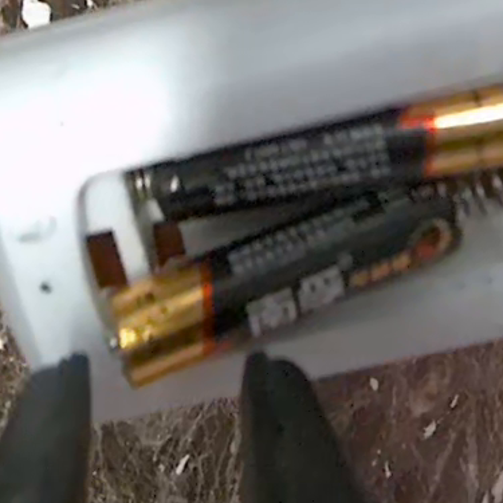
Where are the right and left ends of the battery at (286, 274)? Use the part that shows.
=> (459, 203) and (114, 345)
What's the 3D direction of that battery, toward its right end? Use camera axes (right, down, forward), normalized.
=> (0.94, -0.35, 0.04)
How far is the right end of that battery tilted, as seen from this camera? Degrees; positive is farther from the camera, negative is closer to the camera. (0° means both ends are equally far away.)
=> 4
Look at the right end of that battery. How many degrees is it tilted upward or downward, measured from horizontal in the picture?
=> Up by 22°.
